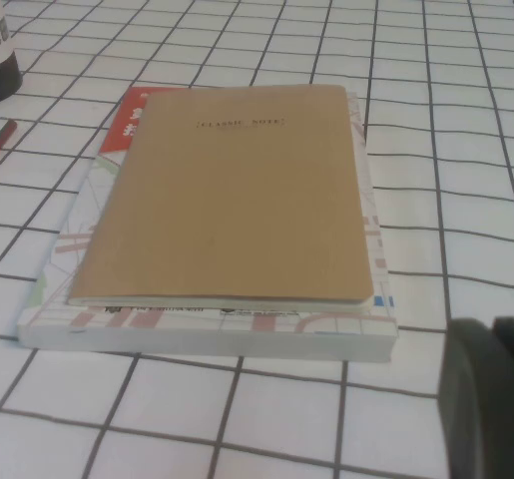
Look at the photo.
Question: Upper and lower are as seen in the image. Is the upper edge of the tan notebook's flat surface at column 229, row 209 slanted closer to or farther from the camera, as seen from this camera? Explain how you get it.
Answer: Normal (right, down, forward): [-0.04, -0.76, -0.65]
Result: farther from the camera

